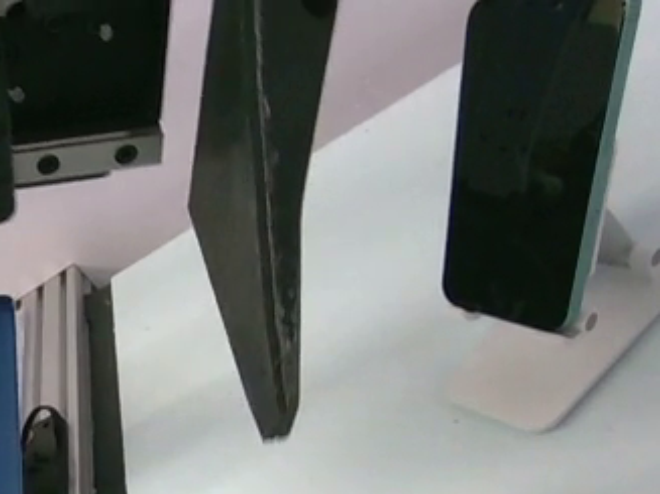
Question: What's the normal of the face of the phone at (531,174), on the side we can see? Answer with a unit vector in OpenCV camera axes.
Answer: [-0.72, 0.25, -0.64]

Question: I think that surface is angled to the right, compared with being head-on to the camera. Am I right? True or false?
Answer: false

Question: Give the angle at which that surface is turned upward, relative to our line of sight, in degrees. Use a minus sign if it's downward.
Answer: -14

